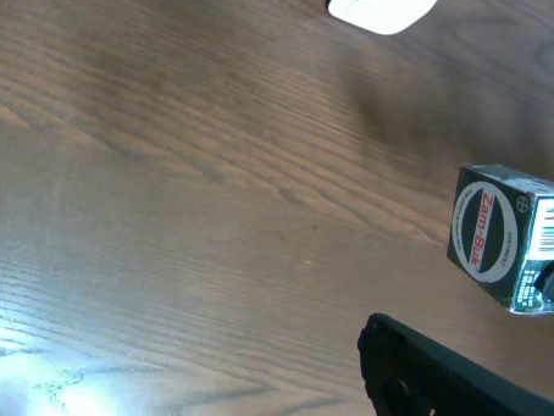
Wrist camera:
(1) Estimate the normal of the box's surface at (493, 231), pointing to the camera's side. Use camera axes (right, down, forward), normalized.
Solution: (-0.99, -0.01, -0.15)
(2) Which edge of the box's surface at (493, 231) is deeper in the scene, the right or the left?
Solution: left
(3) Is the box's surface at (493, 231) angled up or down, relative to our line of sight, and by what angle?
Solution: 0°
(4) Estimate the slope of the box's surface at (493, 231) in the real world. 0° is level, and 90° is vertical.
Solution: 70°
